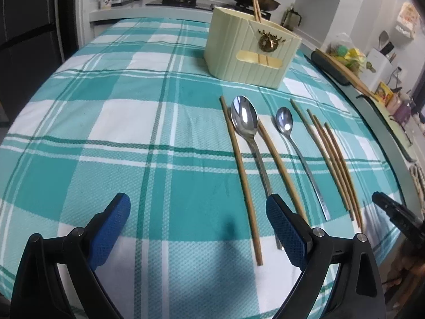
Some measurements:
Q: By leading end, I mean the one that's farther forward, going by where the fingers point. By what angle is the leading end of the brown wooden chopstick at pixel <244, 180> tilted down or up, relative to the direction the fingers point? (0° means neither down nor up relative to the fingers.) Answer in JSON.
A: {"direction": "up", "degrees": 37}
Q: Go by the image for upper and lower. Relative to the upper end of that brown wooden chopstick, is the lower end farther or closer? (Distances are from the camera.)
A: closer
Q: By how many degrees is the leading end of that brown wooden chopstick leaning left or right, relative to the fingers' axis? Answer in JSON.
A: {"direction": "left", "degrees": 5}
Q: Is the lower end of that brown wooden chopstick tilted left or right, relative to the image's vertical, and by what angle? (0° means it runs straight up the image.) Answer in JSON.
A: {"direction": "right", "degrees": 13}
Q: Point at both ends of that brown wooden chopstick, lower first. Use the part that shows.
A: <260, 265> and <220, 95>
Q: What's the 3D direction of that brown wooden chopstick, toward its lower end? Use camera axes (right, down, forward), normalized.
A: [0.13, 0.83, -0.55]
